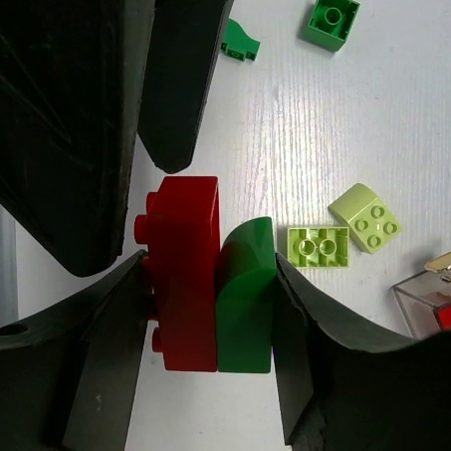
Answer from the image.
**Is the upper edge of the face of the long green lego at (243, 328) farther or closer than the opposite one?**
Closer

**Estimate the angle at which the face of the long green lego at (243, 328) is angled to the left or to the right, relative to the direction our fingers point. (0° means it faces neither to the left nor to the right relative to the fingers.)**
3 degrees left

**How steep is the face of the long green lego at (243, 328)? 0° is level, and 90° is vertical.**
27 degrees

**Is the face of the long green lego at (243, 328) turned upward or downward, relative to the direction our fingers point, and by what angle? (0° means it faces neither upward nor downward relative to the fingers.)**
23 degrees up

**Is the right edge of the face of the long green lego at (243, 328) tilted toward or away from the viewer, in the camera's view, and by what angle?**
1 degree toward

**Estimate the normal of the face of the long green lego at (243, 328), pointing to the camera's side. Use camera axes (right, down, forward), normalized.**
[-0.05, 0.49, -0.87]

